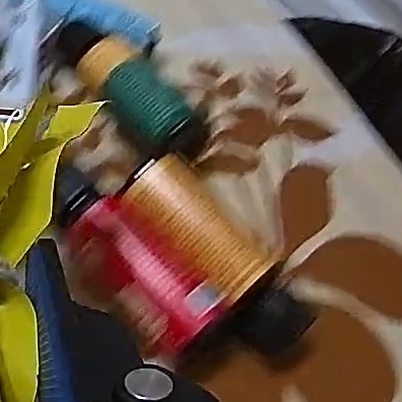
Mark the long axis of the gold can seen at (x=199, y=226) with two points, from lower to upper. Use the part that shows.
(x=255, y=288) and (x=142, y=165)
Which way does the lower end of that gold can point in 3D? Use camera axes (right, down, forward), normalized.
(0.67, 0.70, -0.25)
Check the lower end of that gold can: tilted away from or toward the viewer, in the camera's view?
toward
